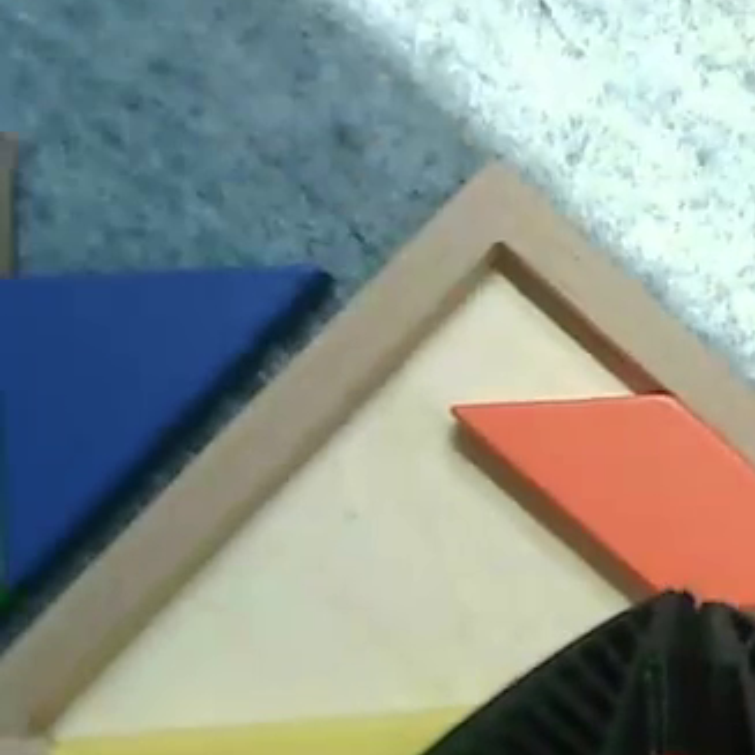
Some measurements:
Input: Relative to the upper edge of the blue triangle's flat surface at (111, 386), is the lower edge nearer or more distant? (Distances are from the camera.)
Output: nearer
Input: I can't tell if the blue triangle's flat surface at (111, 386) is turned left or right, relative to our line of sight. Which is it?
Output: left
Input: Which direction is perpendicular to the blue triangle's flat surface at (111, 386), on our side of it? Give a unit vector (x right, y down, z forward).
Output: x=-0.20, y=-0.15, z=-0.97
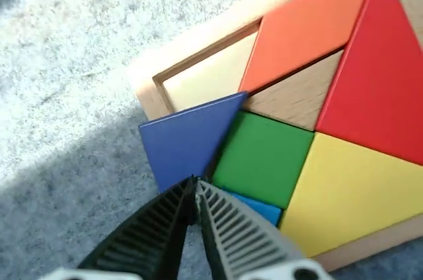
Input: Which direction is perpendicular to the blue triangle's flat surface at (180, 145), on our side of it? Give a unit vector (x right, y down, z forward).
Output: x=-0.17, y=0.22, z=-0.96
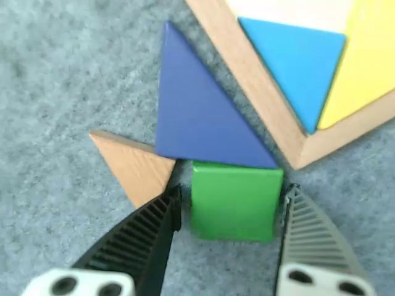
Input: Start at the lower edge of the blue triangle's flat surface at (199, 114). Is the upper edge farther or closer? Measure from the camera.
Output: closer
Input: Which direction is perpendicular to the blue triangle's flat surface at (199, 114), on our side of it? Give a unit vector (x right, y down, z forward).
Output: x=-0.05, y=0.35, z=-0.93
